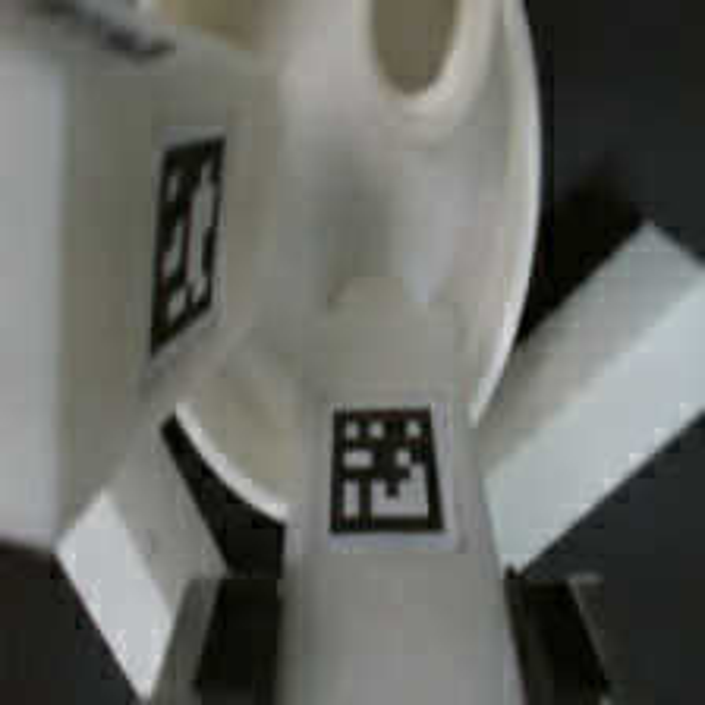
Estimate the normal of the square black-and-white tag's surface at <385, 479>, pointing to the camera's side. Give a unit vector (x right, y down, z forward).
[-0.05, -0.80, -0.60]
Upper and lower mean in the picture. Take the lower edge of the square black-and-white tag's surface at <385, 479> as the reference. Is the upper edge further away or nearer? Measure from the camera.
Further away.
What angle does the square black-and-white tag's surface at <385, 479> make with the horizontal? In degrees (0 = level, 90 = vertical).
75°.
